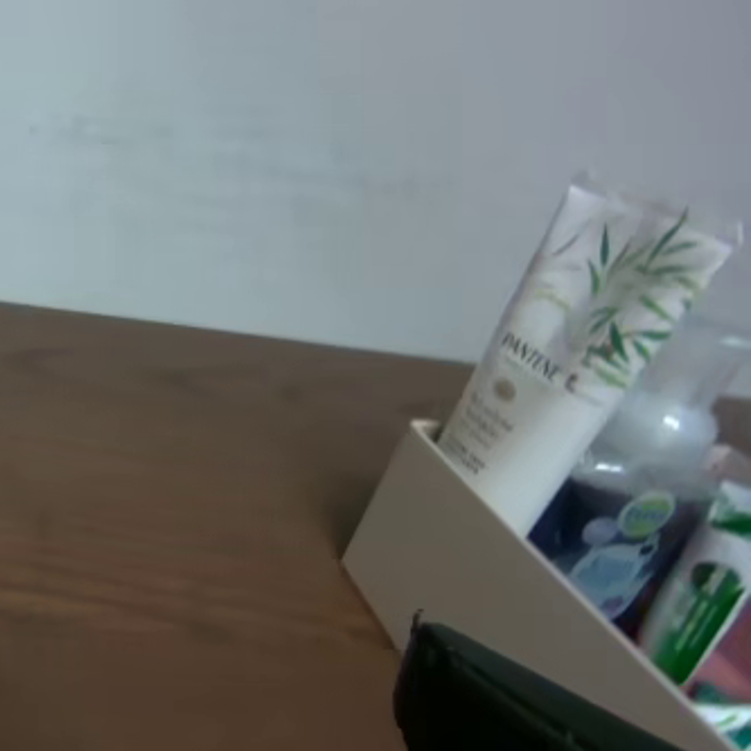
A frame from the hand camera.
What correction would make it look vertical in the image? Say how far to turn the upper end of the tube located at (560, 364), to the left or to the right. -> turn it 34 deg to the left
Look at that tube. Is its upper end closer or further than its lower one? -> closer
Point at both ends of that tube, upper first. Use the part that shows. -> (671, 199) and (466, 507)
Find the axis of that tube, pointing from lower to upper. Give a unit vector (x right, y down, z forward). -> x=0.42, y=-0.86, z=-0.29
